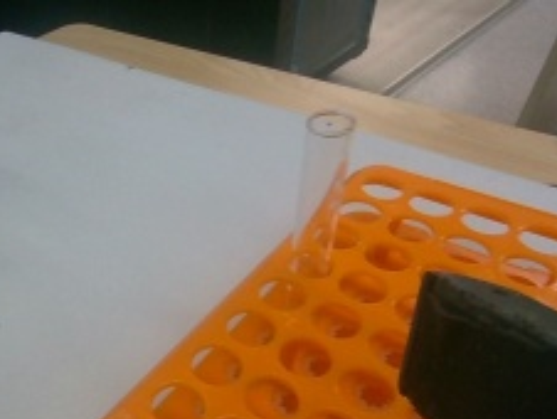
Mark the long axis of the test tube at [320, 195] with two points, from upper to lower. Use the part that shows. [335, 111] and [306, 274]
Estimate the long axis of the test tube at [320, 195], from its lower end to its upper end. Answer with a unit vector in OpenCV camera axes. [0.06, -0.75, -0.66]
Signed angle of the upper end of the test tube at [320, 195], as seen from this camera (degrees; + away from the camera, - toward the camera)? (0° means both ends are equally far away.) -40
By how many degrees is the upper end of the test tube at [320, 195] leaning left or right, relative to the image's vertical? Right by 10°
